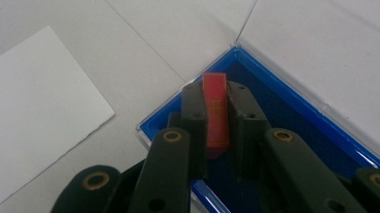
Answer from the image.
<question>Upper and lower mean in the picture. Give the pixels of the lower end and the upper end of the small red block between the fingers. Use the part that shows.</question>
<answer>(219, 158) and (214, 72)</answer>
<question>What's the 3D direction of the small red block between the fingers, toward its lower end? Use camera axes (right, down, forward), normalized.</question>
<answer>(0.00, 0.92, -0.39)</answer>
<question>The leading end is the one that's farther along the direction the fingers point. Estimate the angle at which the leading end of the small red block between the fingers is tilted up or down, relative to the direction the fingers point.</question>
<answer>Up by 45 degrees</answer>
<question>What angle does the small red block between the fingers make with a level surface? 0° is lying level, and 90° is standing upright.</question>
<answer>3 degrees</answer>
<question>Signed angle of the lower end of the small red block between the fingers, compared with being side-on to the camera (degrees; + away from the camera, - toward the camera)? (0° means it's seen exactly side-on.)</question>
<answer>-21</answer>
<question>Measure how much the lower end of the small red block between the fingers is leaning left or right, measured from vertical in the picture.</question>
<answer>Right by 3 degrees</answer>
